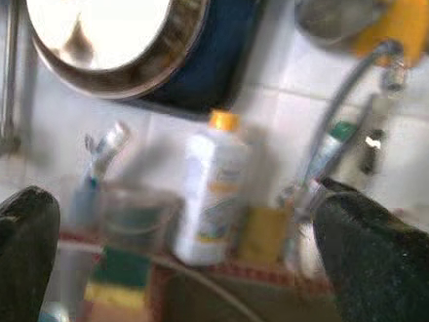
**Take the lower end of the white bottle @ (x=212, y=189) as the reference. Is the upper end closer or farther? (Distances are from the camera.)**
closer

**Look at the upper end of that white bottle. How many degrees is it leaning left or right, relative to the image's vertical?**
9° right

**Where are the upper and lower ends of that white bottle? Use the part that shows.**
(x=225, y=111) and (x=199, y=267)

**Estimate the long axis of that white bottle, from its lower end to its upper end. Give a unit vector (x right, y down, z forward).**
[0.15, -0.98, -0.13]

